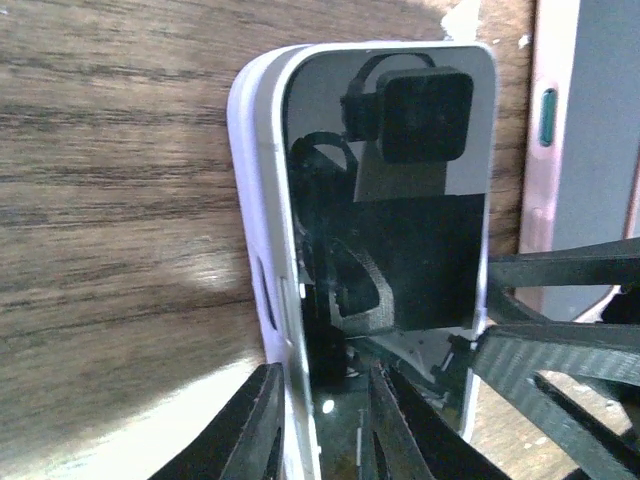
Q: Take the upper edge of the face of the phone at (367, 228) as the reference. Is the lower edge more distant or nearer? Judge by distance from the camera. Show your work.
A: Normal (right, down, forward): [0.41, 0.23, -0.88]
Result: more distant
